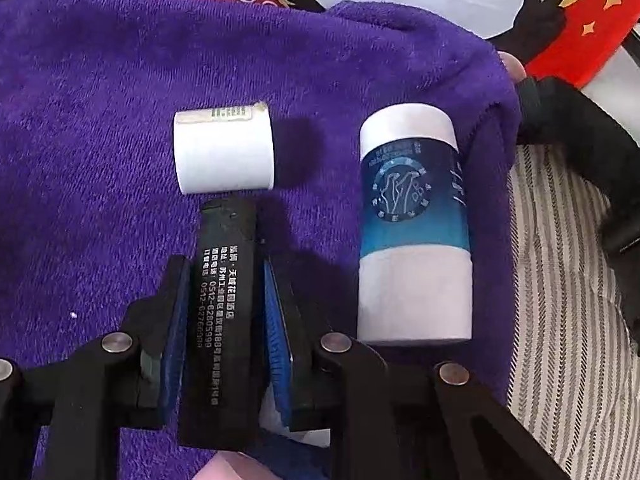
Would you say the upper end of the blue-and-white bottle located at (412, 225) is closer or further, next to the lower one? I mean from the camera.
Further

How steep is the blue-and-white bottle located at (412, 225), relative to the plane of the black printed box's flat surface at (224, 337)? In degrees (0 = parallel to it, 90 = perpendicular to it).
1 degree

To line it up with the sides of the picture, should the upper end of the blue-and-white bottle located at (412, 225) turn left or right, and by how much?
Turn it right by 3 degrees

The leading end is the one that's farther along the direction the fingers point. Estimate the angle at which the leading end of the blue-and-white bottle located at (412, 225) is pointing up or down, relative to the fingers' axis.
Up by 47 degrees

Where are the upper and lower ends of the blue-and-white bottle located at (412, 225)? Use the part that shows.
(401, 104) and (412, 346)

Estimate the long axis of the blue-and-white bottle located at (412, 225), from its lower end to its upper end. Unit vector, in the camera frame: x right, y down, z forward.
(0.05, -0.94, 0.33)

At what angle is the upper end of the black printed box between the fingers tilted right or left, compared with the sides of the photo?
Right by 2 degrees

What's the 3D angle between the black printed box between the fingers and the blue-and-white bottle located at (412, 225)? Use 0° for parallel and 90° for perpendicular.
7 degrees

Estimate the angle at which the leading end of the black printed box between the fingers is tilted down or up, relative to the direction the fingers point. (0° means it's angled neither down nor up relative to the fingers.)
Up by 44 degrees

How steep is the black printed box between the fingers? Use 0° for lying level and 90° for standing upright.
4 degrees

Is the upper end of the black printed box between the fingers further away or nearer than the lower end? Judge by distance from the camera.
Further away

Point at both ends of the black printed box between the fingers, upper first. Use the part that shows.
(229, 196) and (221, 450)

